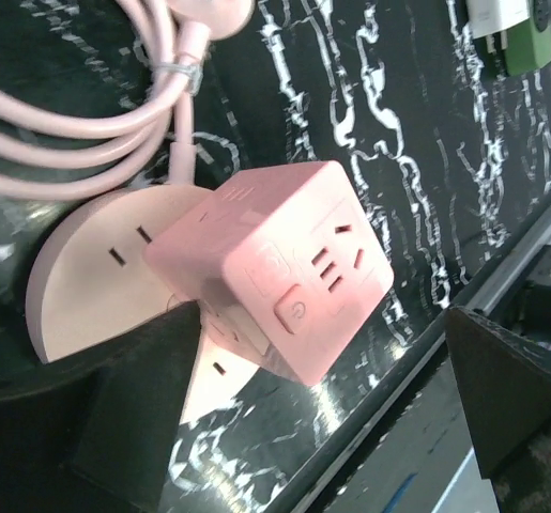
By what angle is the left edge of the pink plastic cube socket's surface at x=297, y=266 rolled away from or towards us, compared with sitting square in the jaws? 42° towards
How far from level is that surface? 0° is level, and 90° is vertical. 3°
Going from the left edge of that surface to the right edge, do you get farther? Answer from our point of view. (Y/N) Y
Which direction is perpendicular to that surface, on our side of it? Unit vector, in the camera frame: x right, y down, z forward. [0.57, 0.03, -0.82]
